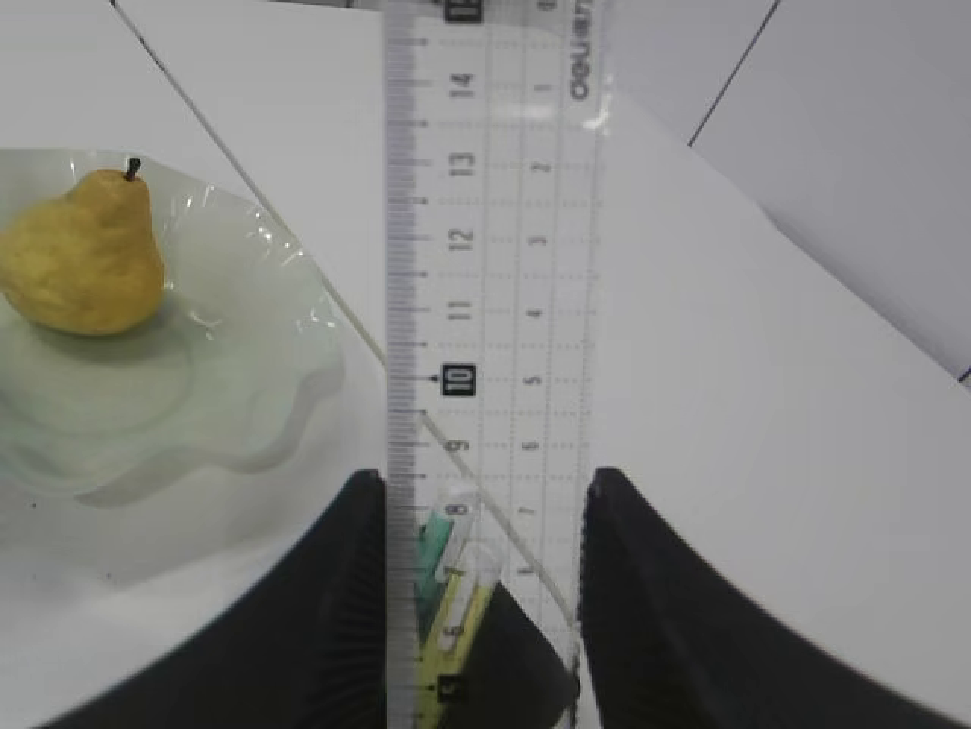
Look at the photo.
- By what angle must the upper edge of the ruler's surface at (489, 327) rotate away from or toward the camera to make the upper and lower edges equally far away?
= turn it away from the camera by 10 degrees
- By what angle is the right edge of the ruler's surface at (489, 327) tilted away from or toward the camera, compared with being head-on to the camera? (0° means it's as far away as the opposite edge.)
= away by 3 degrees
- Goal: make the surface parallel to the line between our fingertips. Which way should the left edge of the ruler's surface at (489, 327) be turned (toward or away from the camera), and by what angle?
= turn it away from the camera by 1 degree
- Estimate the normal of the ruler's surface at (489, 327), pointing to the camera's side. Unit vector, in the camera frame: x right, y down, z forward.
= (0.04, 0.23, -0.97)
